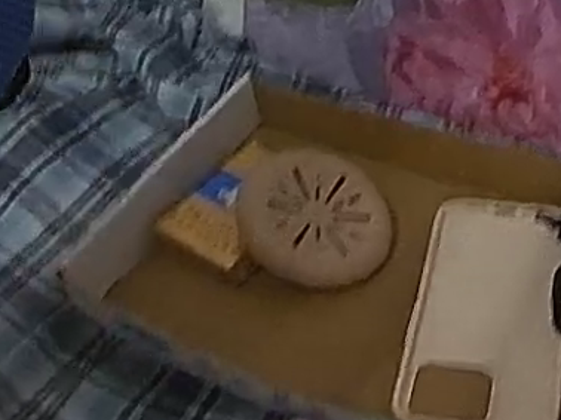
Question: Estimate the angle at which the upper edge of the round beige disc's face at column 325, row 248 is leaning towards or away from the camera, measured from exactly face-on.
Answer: 25 degrees away

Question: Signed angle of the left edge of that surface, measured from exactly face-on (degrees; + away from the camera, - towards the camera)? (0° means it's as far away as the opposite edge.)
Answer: -19

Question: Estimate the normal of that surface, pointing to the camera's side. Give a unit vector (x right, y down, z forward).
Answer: x=0.27, y=-0.43, z=-0.86

